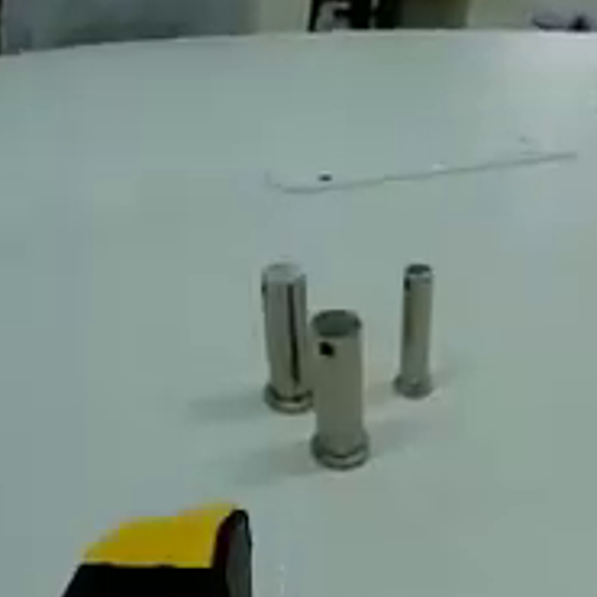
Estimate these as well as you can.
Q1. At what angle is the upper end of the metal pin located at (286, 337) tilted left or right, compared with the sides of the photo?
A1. 3° left.

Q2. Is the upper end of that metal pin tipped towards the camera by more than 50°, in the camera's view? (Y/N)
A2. N

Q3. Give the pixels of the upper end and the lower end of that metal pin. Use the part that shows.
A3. (284, 262) and (290, 411)

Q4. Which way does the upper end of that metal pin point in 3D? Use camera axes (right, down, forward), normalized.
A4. x=0.00, y=-0.86, z=-0.51

